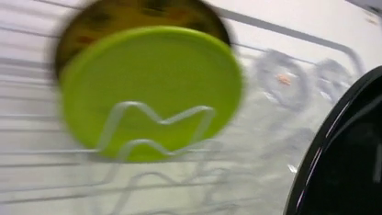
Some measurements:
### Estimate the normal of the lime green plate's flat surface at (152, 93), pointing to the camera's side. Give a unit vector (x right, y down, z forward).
(0.28, 0.70, -0.66)

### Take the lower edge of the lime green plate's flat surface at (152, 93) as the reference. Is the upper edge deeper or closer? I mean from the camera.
Closer.

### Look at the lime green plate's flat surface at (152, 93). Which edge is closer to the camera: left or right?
Left.

